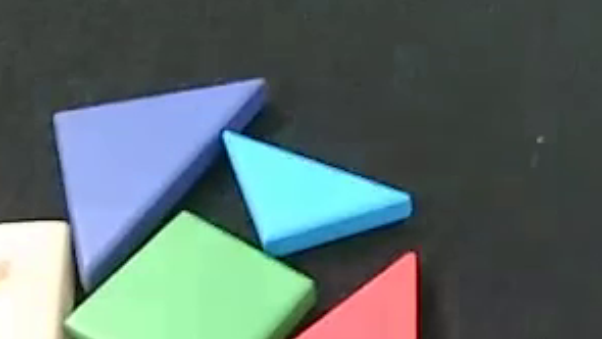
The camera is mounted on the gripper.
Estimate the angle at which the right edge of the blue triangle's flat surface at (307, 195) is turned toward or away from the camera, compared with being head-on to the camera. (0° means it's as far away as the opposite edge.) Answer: 8° toward the camera
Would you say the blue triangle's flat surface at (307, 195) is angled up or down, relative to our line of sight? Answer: up
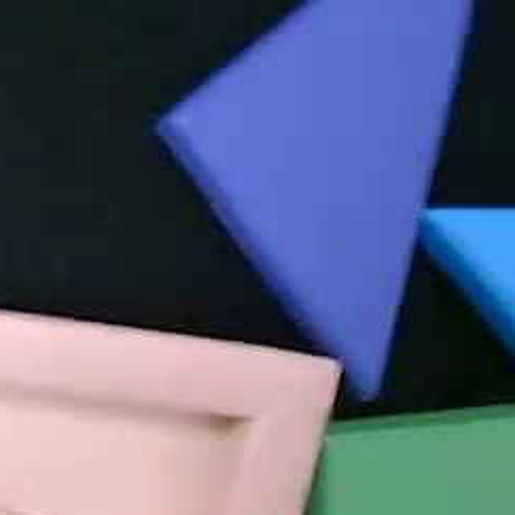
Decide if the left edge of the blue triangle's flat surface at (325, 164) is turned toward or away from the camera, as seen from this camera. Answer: toward the camera
